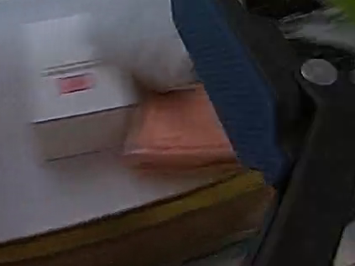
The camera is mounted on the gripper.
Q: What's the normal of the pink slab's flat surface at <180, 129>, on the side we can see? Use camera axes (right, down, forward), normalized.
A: (-0.06, -0.59, -0.80)
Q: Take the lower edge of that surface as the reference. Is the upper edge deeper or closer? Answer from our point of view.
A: Deeper.
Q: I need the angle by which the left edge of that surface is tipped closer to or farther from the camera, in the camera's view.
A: 4 degrees farther.
